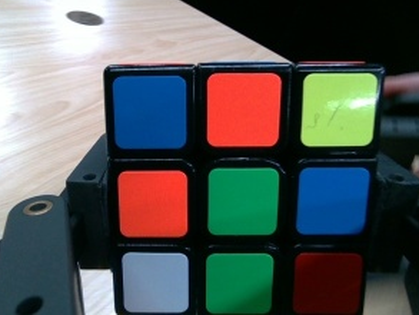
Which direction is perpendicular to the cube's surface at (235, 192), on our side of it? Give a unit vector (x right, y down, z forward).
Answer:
(-0.03, 0.17, -0.99)
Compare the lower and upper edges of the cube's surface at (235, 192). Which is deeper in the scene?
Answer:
lower
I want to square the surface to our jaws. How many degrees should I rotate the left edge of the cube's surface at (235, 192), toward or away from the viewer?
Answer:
turn it 5° toward the viewer
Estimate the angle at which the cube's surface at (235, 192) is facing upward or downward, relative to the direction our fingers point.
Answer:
11° up
